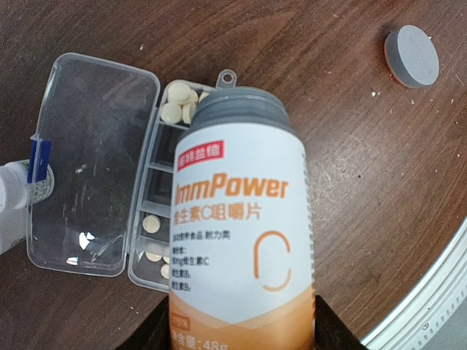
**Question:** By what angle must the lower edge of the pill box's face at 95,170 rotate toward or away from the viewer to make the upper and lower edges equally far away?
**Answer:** Turn it 6 deg toward the viewer

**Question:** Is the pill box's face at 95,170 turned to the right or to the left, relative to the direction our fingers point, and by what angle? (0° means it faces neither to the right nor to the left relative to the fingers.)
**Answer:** 8 deg right

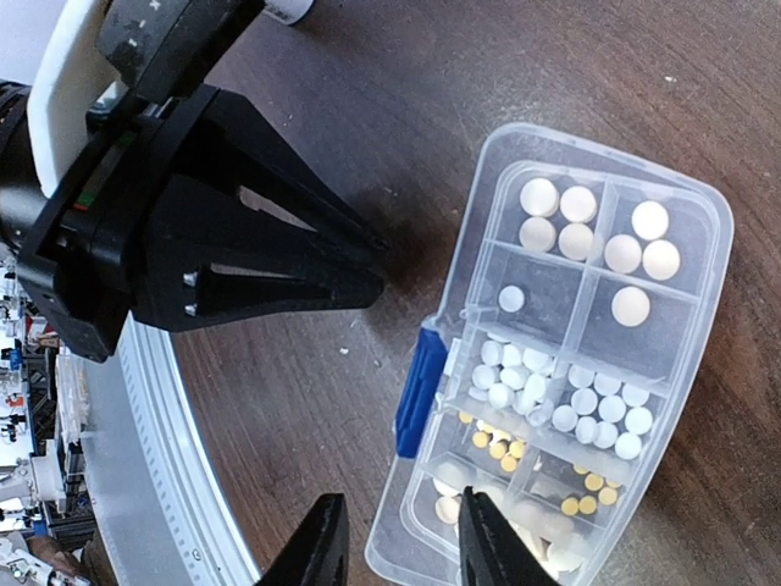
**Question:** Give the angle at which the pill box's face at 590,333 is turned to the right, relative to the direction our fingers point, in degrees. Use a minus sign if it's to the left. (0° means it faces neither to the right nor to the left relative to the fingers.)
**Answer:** -36

